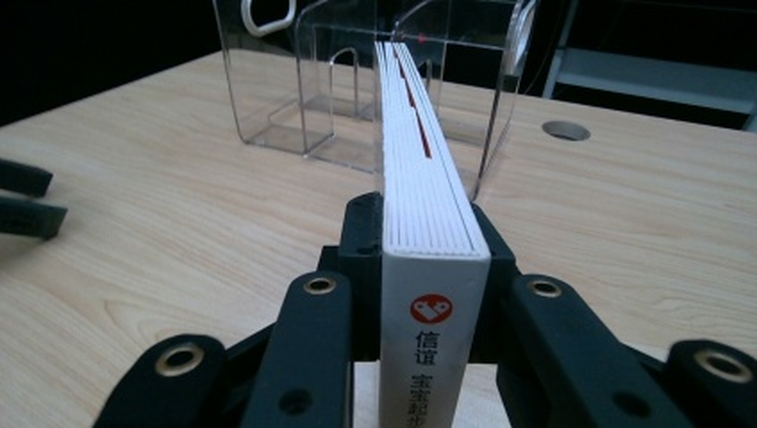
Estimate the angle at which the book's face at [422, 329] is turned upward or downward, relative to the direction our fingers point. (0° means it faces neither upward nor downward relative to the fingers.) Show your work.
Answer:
Normal (right, down, forward): (0.00, 0.46, -0.89)
Fingers: (-0.01, -0.29, 0.96)
Result: down by 10°
